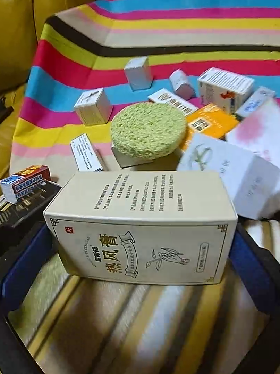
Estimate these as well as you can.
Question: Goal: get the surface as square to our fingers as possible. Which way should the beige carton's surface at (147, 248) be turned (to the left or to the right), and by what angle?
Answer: Turn it 8° right

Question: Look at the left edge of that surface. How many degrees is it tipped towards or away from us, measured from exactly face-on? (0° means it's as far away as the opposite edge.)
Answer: 8° away

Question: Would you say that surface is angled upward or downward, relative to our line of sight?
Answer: Down

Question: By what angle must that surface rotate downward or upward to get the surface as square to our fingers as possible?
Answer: Turn it 9° up

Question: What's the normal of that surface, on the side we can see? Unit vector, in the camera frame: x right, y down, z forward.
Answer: [-0.13, 0.49, -0.86]

